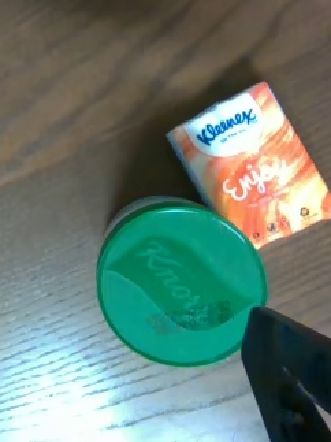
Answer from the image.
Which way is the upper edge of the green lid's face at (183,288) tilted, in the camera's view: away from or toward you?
toward me
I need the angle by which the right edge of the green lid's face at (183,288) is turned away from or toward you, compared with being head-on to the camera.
away from me by 7 deg
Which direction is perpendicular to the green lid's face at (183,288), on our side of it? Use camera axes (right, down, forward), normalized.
[0.09, 0.10, -0.99]
